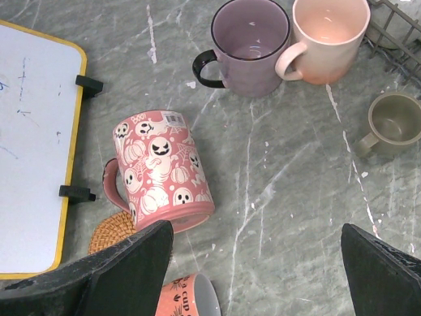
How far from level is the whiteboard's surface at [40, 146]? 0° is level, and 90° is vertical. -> 35 degrees.
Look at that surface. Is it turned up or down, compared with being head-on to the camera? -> Up.
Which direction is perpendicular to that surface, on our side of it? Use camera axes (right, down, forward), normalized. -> (0.42, -0.32, -0.85)
